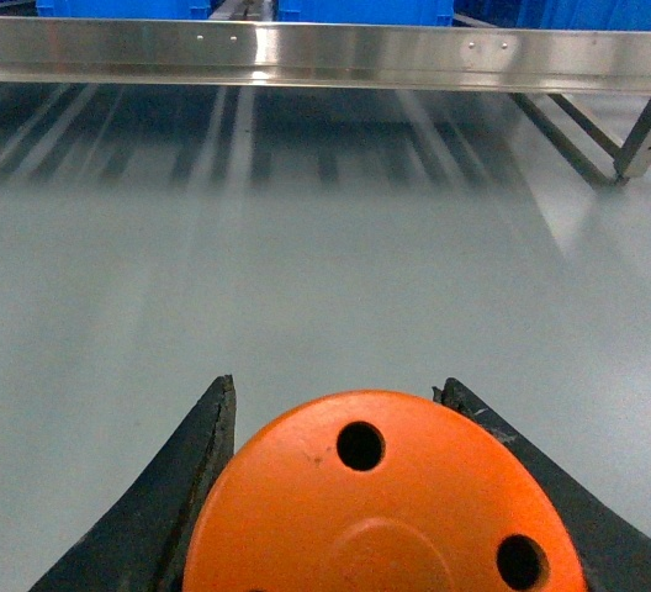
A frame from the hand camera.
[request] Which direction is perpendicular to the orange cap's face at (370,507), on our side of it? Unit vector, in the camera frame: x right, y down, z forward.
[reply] [0.04, -0.53, -0.85]
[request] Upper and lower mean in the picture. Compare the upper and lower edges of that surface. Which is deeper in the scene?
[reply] the upper edge
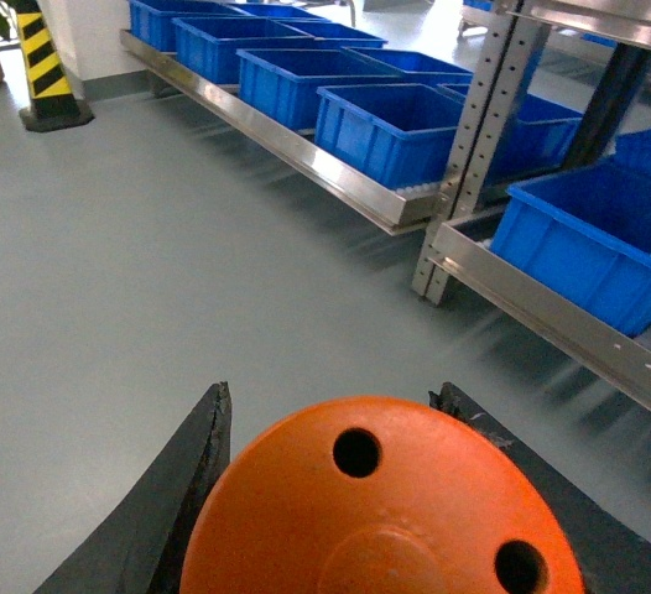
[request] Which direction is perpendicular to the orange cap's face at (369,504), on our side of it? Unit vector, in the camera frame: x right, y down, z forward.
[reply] [0.05, -0.42, -0.91]
